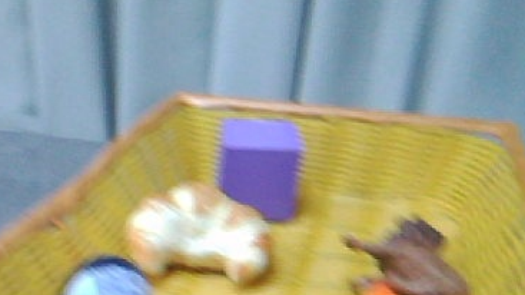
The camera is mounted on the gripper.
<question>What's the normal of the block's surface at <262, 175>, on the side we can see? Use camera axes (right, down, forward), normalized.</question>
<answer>[0.12, 0.39, -0.91]</answer>
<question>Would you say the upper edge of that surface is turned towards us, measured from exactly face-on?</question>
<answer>Yes.</answer>
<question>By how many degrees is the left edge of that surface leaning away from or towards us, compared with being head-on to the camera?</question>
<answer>Towards by 7°.</answer>
